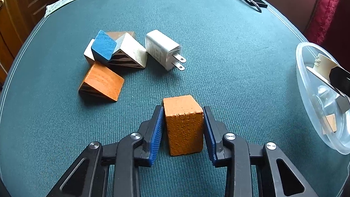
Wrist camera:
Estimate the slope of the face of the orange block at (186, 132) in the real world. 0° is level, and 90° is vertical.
44°

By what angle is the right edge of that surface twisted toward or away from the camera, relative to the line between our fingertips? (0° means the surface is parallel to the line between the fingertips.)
Away from the camera by 7°

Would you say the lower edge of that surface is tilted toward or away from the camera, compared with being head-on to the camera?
Away from the camera

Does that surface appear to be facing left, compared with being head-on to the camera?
No

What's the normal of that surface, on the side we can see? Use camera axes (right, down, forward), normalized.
x=0.08, y=0.30, z=-0.95

